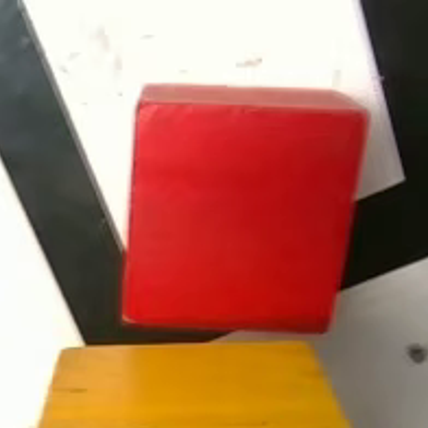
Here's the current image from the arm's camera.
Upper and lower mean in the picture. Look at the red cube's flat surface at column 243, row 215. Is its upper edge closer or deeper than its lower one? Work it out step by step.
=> Normal (right, down, forward): x=0.06, y=0.16, z=-0.99
Result: Closer.
